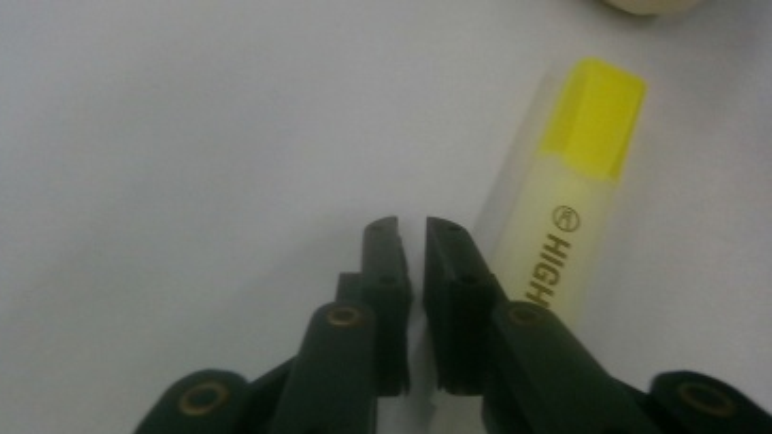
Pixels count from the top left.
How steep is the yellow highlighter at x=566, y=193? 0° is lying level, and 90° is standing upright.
2 deg.
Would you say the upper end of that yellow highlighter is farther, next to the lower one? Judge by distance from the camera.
Yes.
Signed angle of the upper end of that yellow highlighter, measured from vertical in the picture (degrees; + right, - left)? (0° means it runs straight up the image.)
20
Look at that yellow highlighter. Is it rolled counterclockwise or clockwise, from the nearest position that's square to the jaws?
Clockwise.
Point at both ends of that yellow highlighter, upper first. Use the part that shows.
x=613, y=61 and x=524, y=310
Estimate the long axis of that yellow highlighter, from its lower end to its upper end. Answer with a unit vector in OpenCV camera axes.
[0.42, -0.85, 0.31]
